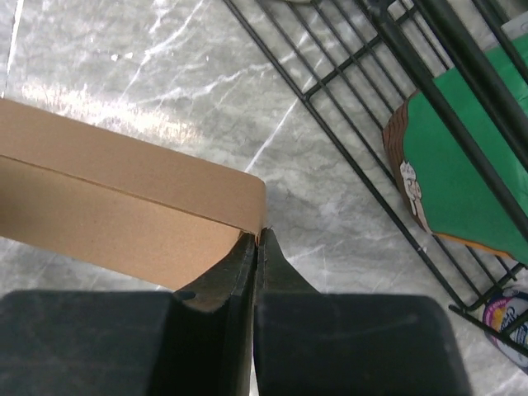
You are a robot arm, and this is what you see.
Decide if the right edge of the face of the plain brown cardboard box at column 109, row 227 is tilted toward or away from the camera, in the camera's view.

Toward.

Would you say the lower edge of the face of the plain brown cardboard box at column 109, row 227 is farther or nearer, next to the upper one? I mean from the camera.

Farther.

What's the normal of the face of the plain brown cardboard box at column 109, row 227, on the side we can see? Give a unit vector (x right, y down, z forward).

x=-0.08, y=0.29, z=-0.95

